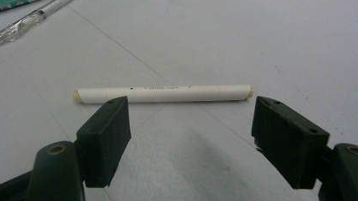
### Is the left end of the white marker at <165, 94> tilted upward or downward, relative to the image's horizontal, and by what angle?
0°

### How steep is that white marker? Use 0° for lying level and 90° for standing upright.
1°

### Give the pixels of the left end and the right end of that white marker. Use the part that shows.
<73, 94> and <252, 94>

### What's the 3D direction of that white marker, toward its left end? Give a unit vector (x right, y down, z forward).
[-1.00, 0.00, -0.03]

